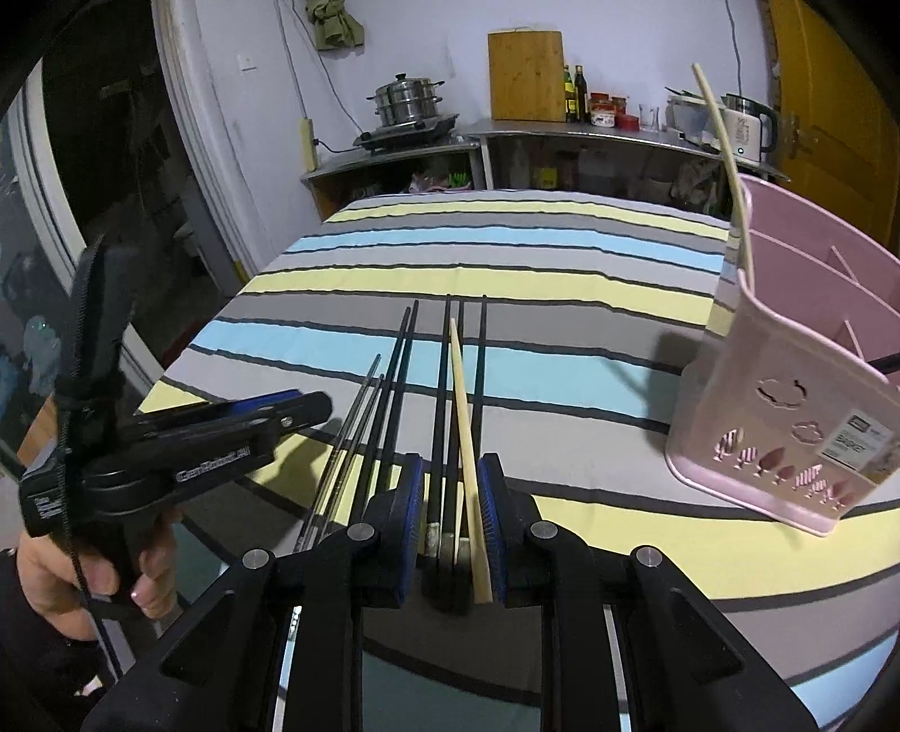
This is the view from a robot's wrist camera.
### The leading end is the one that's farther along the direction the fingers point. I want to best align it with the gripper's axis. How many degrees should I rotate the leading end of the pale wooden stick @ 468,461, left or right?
Turn it right by 4°

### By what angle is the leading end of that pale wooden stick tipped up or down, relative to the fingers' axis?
Up by 32°

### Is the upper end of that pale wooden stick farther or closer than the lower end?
Farther

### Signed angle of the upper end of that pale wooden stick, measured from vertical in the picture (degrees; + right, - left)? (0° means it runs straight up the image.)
-6

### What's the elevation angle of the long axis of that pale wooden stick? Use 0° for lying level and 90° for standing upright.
0°

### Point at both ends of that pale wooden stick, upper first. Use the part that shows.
451,317 and 483,604

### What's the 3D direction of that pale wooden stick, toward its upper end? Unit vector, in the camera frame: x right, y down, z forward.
[-0.07, -0.71, 0.70]

